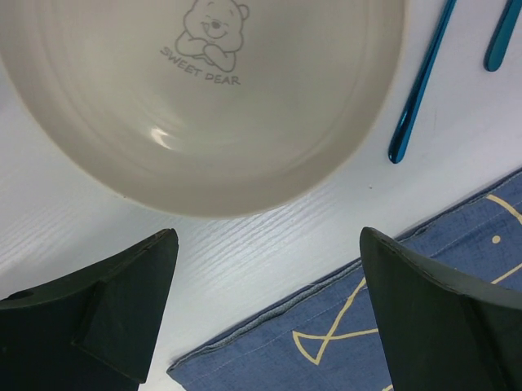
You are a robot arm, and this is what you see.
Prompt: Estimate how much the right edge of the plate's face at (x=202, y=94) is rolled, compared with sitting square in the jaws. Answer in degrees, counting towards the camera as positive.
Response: -6

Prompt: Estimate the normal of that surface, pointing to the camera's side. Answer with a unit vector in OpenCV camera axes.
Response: x=0.08, y=0.37, z=-0.93

